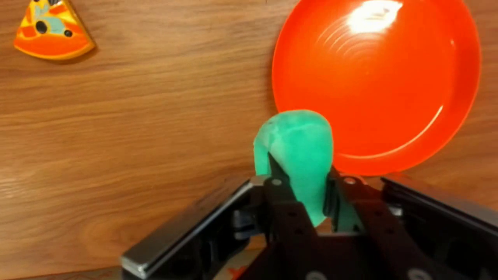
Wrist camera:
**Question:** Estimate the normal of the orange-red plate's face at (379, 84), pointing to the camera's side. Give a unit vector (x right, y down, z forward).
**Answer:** (0.02, 0.15, -0.99)

